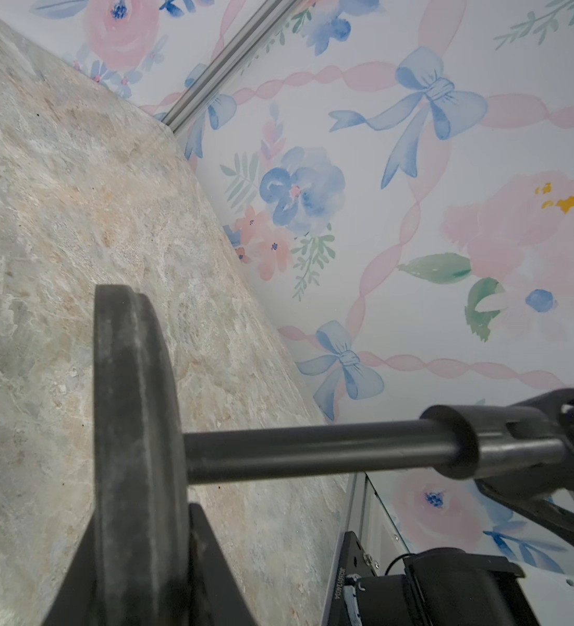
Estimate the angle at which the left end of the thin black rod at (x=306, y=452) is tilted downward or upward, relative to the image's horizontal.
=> down by 5°
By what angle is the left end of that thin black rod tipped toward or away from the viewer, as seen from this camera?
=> toward by 29°
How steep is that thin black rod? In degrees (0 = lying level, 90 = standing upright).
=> 41°
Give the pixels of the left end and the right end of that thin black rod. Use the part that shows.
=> (x=185, y=461) and (x=458, y=439)
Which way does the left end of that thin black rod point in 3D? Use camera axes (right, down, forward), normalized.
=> [-0.90, 0.04, -0.44]
